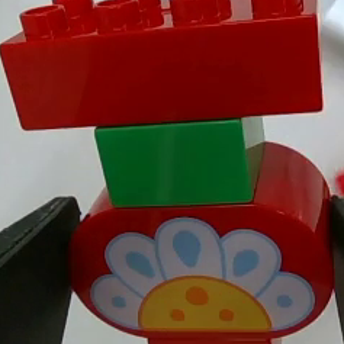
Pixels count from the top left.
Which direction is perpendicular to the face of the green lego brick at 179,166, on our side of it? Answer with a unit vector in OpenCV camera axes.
x=-0.22, y=0.50, z=-0.84
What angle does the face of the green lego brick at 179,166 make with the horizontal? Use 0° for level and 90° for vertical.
35 degrees
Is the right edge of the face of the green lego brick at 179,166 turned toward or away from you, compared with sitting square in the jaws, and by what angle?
8 degrees toward me
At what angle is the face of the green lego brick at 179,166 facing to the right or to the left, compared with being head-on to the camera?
14 degrees to the left
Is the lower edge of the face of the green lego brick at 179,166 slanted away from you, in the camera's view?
Yes
